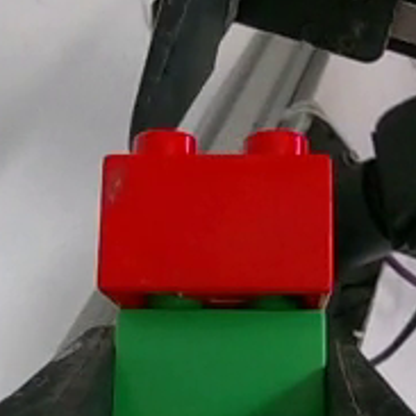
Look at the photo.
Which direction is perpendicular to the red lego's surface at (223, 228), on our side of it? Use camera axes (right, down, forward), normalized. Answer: (-0.02, -0.22, -0.97)
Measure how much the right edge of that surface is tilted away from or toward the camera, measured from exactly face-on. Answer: 0 degrees
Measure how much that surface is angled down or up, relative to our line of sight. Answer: 12 degrees up
